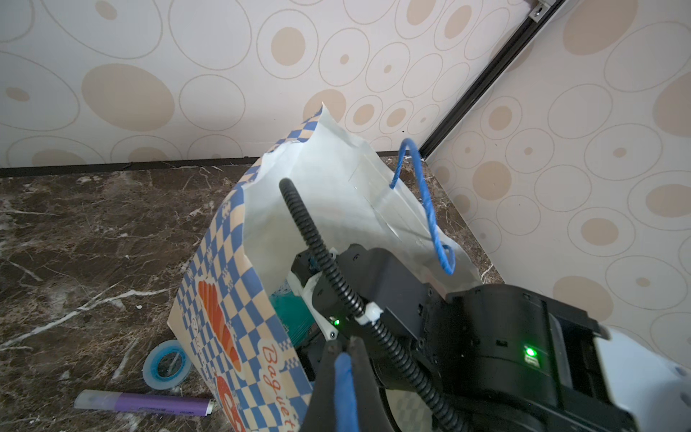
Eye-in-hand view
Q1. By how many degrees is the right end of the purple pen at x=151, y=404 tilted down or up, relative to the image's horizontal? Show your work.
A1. Ends: right x=212, y=409; left x=76, y=398
Result: down by 5 degrees

